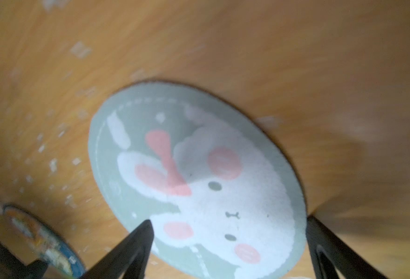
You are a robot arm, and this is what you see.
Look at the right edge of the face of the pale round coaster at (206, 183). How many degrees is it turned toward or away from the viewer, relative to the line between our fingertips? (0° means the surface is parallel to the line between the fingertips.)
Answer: 16° toward
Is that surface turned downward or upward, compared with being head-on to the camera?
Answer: down
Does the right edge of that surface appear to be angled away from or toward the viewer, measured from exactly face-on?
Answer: toward
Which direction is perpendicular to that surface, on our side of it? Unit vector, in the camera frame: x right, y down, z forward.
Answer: (-0.39, 0.41, -0.82)
